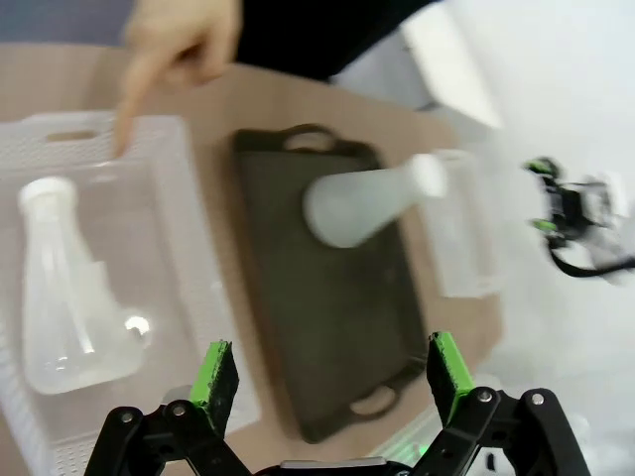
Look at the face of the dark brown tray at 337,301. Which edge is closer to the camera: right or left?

The left edge

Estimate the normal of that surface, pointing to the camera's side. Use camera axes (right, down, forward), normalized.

x=0.64, y=-0.22, z=-0.74

